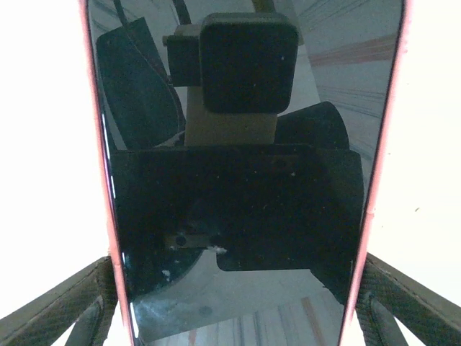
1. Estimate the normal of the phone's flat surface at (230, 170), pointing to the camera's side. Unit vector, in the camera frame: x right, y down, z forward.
(0.04, 0.27, -0.96)
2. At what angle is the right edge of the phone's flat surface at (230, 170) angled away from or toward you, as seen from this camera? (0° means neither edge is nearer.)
2 deg away from me
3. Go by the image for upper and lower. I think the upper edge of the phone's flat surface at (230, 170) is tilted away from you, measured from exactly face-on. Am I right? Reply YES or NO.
NO
